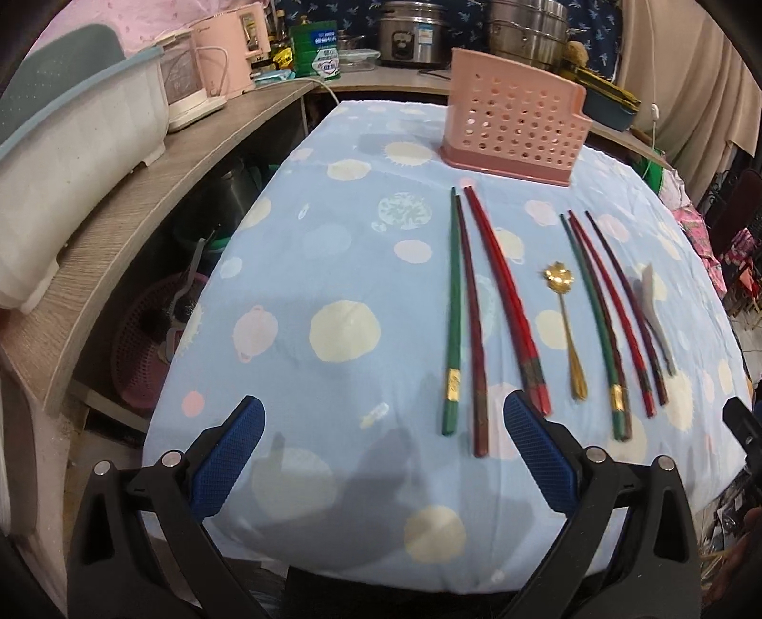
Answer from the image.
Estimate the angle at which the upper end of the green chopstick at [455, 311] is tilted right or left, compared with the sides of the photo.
1 degree right.
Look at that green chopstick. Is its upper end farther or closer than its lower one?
Farther.
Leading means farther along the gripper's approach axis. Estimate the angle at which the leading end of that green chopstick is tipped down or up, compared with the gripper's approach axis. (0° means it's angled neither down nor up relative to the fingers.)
40 degrees up.
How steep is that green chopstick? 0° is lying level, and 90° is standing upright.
1 degree.
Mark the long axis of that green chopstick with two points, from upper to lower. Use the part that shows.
[452, 187] and [448, 435]
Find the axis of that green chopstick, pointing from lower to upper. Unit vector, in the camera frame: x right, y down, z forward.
[0.16, -0.81, 0.56]
